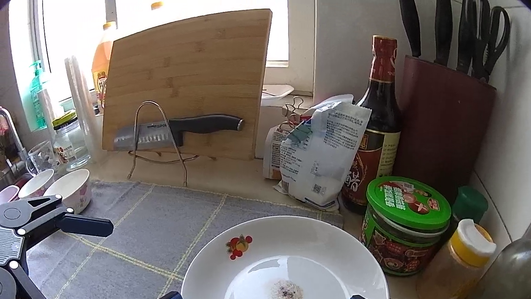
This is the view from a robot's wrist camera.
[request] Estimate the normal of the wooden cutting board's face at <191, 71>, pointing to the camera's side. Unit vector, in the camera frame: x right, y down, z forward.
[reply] (-0.31, 0.02, -0.95)
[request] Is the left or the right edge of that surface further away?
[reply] the left edge
